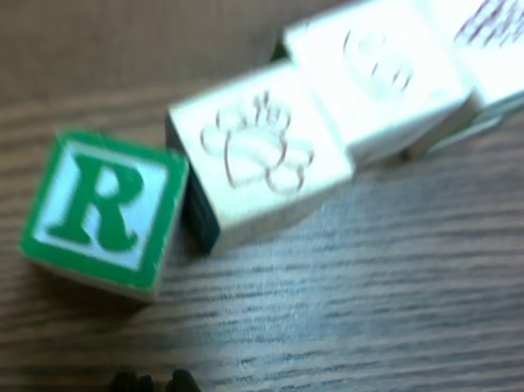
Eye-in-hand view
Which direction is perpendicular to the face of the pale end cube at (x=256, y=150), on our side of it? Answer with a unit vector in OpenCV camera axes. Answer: x=0.20, y=-0.30, z=-0.93
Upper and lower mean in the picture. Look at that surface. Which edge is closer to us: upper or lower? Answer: lower
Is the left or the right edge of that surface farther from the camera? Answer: right
